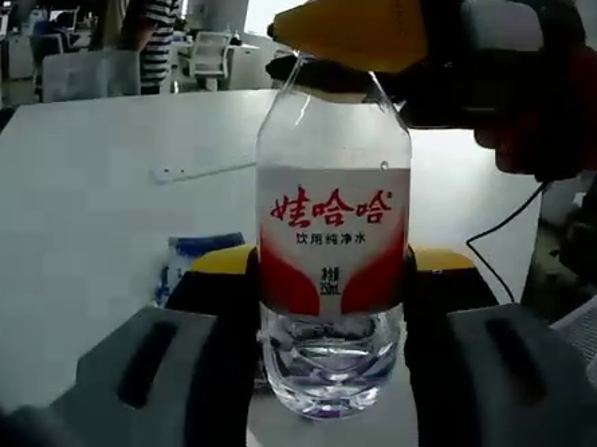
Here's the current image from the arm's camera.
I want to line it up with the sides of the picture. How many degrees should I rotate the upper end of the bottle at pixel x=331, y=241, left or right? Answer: Turn it left by 2 degrees.
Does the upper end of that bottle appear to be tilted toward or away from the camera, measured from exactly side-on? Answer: Toward the camera.
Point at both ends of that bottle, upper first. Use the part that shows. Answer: x=337, y=57 and x=325, y=418
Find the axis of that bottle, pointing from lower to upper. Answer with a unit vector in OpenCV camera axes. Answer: (0.03, -0.99, -0.16)
